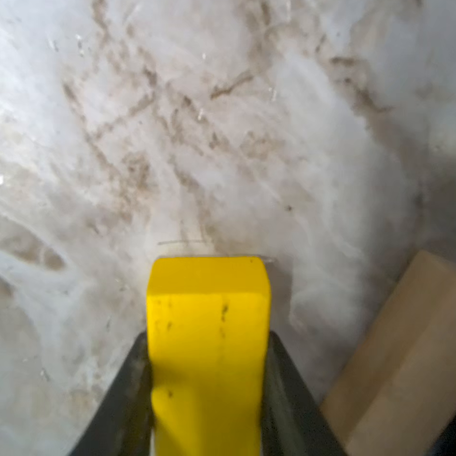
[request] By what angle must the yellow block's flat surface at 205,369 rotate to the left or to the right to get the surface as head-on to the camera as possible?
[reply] turn it 2 deg left
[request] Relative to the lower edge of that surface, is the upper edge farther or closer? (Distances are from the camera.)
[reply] closer
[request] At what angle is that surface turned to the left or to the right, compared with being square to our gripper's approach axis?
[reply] 2 deg right
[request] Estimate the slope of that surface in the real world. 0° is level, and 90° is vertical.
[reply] 5 deg
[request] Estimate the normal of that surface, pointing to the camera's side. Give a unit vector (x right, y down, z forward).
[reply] (0.09, 0.38, -0.92)
